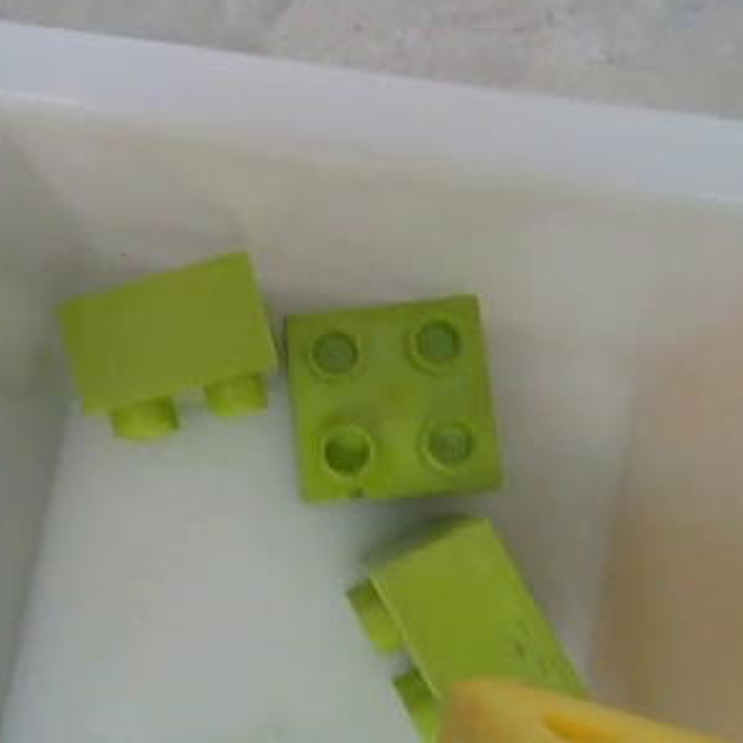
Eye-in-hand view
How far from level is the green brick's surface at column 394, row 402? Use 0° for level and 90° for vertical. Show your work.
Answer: Normal (right, down, forward): (0.06, -0.05, -1.00)
Up: (0.07, -0.13, -0.99)
Result: 5°
